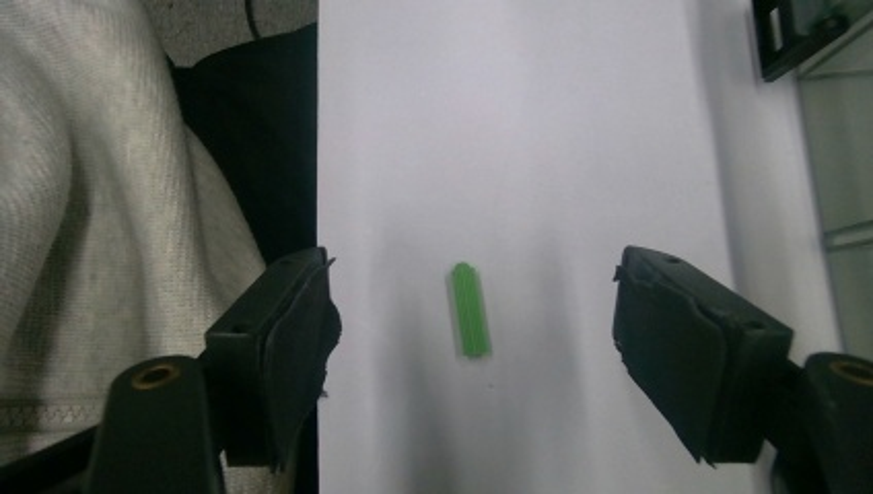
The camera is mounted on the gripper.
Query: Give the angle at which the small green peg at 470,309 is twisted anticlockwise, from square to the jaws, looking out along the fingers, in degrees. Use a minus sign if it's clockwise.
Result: 11
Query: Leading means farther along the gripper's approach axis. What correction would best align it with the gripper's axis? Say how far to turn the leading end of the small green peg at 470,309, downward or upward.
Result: Turn it 65° down
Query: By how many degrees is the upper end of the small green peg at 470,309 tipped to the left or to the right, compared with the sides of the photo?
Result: 10° left
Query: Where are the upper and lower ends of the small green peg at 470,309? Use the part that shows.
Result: 461,263 and 478,357
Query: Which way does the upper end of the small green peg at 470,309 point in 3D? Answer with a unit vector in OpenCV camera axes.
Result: x=-0.17, y=-0.98, z=0.12
